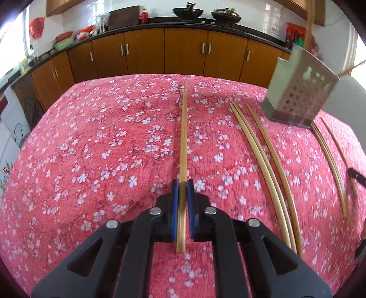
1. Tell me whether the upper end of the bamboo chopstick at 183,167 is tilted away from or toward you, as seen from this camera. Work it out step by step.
Ends: upper 184,81; lower 181,253
Axis, lower to upper (right, down, forward): x=0.02, y=-0.77, z=0.64
Result: Away from me.
